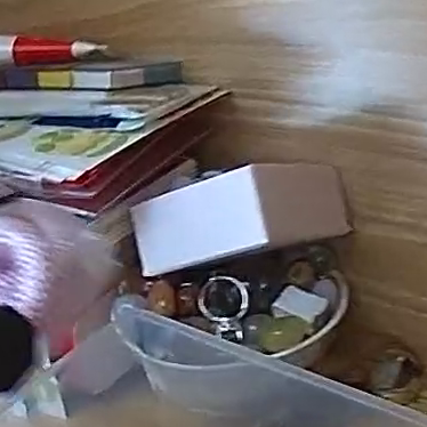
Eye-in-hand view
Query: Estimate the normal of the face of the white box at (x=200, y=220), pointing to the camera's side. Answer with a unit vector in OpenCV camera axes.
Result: [-0.62, 0.11, -0.78]
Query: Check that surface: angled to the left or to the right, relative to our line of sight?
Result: Left
